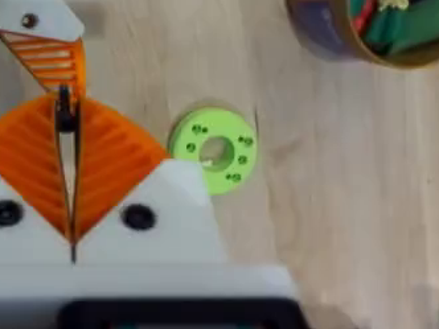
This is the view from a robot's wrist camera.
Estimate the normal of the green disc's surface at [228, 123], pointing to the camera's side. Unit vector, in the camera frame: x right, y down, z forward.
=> [0.43, 0.30, -0.85]
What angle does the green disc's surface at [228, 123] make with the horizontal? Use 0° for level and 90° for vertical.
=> 1°
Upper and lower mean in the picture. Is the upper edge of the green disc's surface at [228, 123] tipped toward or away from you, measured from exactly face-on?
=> toward me
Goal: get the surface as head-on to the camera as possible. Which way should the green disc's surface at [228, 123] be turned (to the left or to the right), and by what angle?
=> turn it to the left by 28°
